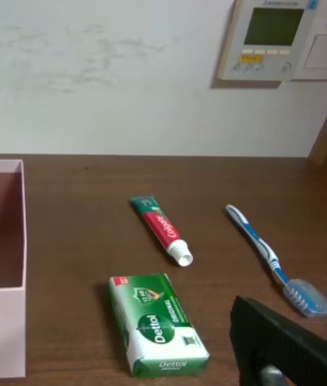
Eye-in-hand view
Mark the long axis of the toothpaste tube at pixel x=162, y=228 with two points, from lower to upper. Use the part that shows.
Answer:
x=188, y=265 and x=137, y=193
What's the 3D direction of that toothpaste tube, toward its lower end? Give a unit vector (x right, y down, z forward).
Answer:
x=0.37, y=0.45, z=-0.81
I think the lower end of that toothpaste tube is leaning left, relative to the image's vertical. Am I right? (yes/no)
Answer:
No.
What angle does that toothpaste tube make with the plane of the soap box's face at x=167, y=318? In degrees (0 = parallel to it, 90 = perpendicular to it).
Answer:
3 deg.
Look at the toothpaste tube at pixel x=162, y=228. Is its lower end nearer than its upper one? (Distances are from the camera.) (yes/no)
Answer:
Yes.
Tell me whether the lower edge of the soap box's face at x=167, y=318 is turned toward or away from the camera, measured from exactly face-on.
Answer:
Toward.
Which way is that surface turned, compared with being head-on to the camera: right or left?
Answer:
Right.
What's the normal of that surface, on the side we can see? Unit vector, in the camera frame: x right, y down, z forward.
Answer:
x=0.17, y=-0.86, z=-0.47
